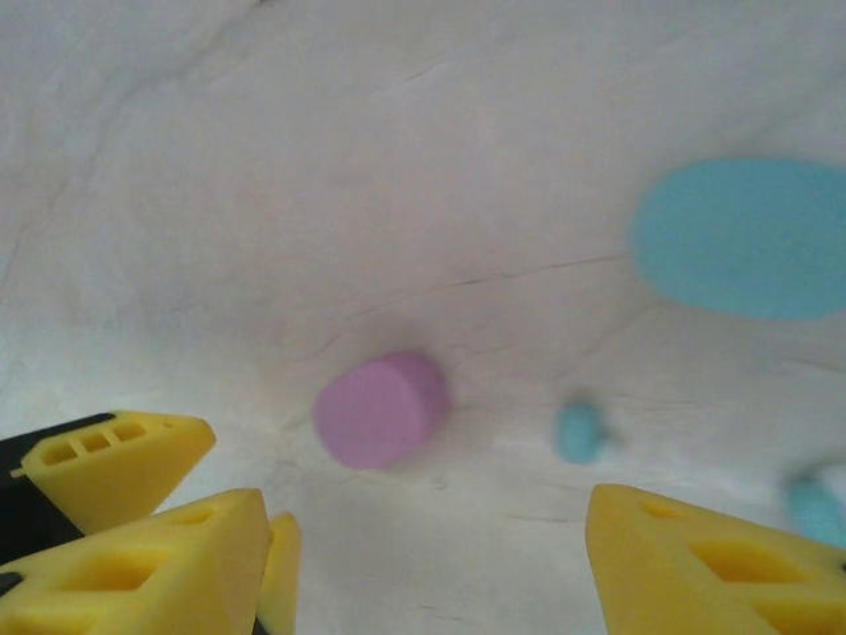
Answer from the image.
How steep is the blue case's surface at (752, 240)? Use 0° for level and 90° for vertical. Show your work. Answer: Normal (right, down, forward): [-0.50, 0.22, -0.84]
Up: [-0.49, 0.21, -0.85]
Result: 1 degree
